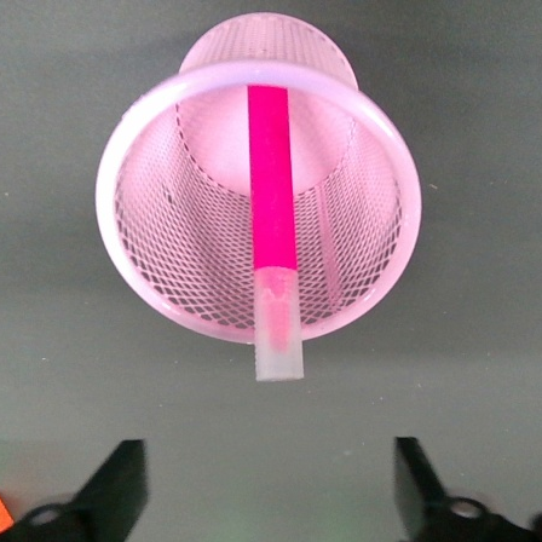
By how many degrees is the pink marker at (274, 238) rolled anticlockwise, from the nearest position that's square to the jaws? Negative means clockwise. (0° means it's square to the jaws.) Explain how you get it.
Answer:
Ends: upper (269, 86); lower (278, 380)
Axis, lower to upper (right, down, forward): x=-0.03, y=-0.99, z=0.16
Fingers: x=0.07, y=-0.04, z=1.00
Result: 1
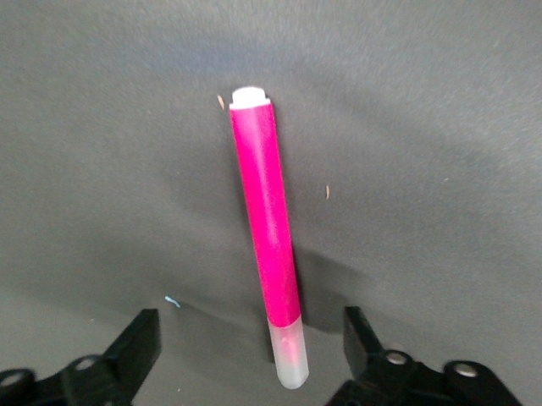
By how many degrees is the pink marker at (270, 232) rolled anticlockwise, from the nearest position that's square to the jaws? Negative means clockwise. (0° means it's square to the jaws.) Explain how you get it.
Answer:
Ends: lower (294, 388); upper (247, 86)
Axis, upper to lower (right, down, forward): x=0.14, y=0.93, z=0.34
Fingers: x=0.01, y=-0.08, z=1.00
Result: 7
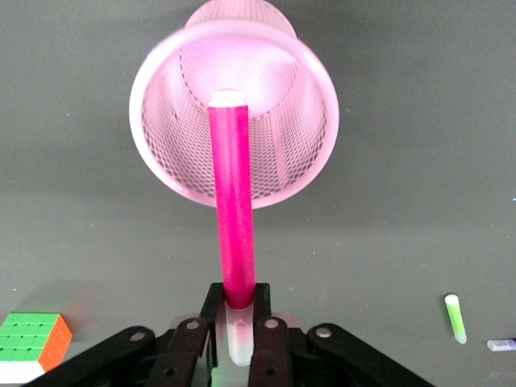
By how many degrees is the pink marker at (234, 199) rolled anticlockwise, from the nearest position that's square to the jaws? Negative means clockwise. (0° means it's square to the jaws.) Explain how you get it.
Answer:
Ends: lower (240, 309); upper (228, 90)
Axis, upper to lower (right, down, forward): x=0.02, y=0.93, z=0.36
Fingers: x=0.01, y=-0.08, z=1.00
Result: 0
